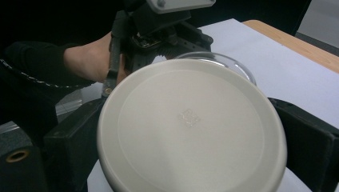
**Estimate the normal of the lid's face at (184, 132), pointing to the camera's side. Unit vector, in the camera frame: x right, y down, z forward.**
x=0.02, y=-0.56, z=-0.83

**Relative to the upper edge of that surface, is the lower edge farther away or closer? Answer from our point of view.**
Closer.

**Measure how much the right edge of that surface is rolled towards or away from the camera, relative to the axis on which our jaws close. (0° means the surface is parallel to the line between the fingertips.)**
0°.

